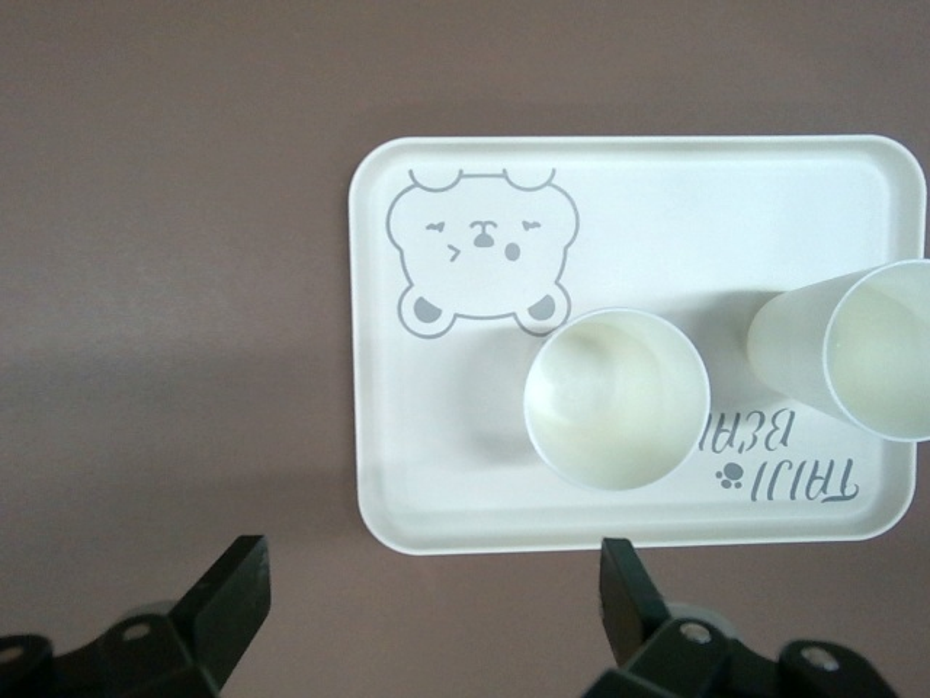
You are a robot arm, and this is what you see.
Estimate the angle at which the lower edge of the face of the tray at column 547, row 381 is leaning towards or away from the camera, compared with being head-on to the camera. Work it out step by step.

Normal (right, down, forward): [0.02, 0.06, -1.00]
Result: 7 degrees away from the camera

